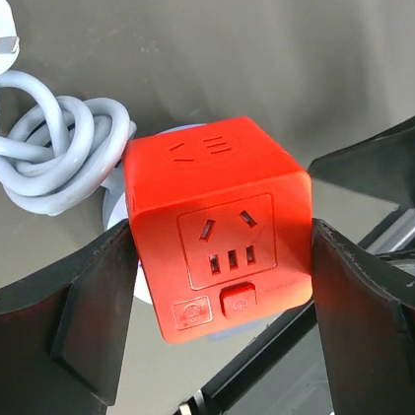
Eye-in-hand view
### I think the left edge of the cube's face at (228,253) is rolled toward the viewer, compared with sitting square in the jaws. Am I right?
yep

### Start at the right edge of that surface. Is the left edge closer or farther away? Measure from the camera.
closer

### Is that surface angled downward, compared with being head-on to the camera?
yep

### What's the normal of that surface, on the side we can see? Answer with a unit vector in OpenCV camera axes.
x=0.22, y=0.47, z=-0.85

